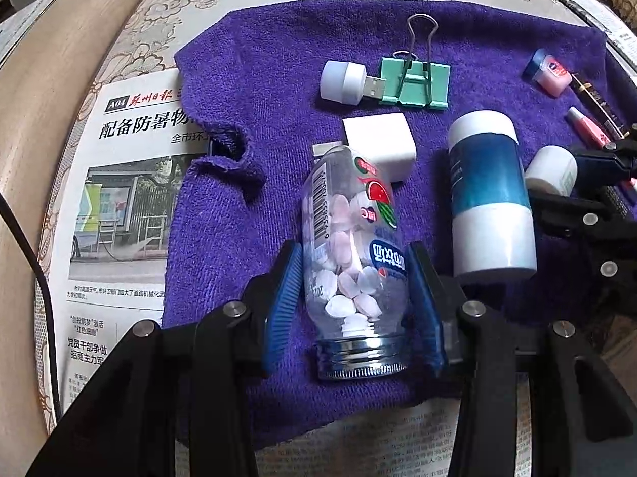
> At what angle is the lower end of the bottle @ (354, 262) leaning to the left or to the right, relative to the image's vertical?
6 degrees right
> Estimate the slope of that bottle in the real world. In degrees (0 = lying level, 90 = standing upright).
2 degrees
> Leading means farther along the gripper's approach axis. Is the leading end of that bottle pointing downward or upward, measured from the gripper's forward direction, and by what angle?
46 degrees up
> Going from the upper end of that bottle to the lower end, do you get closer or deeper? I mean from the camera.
closer
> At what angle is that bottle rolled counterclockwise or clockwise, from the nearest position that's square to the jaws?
7 degrees CCW
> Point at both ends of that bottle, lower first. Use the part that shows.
(365, 378) and (343, 145)
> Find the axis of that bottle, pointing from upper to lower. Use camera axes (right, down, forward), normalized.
x=0.05, y=0.96, z=-0.28
